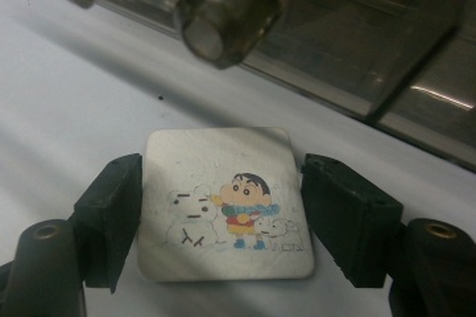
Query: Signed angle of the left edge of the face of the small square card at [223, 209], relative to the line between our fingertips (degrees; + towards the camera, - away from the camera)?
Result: -2
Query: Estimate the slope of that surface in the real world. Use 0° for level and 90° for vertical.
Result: 2 deg
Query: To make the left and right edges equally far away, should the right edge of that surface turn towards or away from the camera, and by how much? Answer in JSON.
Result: {"turn": "towards", "degrees": 4}
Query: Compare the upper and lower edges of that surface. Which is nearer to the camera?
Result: Lower
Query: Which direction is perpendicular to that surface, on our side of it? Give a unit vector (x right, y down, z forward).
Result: [0.10, -0.47, -0.88]
